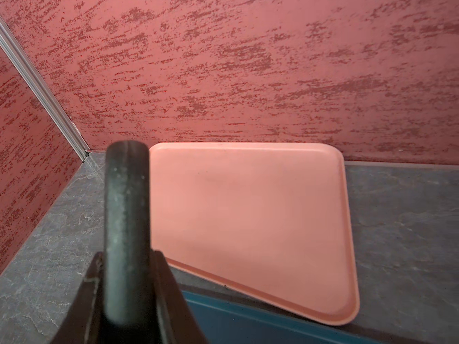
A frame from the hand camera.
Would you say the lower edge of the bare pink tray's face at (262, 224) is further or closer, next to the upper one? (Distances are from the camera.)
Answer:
closer
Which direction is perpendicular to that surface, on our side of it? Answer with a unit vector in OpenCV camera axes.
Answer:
x=-0.18, y=-0.65, z=-0.74
